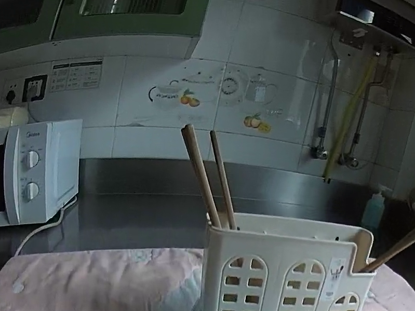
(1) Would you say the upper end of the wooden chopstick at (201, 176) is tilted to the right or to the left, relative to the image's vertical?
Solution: To the left.
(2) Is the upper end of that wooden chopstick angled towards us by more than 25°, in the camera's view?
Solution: No.
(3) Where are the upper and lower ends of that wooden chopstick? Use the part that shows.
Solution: (185, 125) and (218, 228)
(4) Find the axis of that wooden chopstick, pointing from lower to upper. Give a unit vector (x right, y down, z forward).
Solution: (-0.29, -0.94, -0.18)
